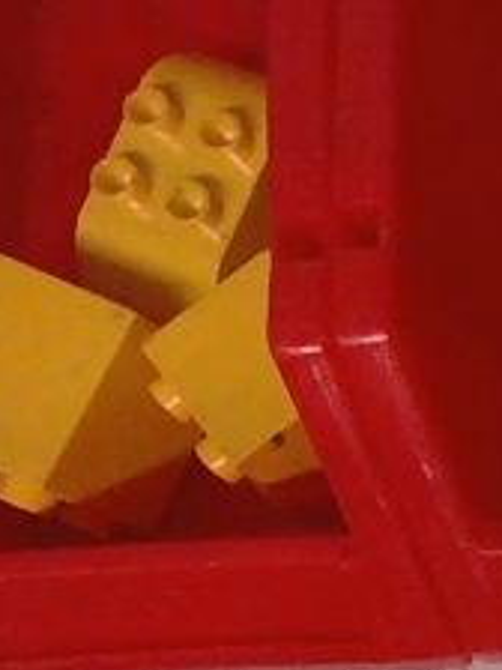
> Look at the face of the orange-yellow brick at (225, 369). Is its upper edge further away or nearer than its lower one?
further away
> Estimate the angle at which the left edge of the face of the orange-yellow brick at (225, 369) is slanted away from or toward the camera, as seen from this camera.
away by 35°
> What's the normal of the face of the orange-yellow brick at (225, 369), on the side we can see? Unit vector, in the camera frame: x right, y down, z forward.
(-0.52, -0.34, -0.78)
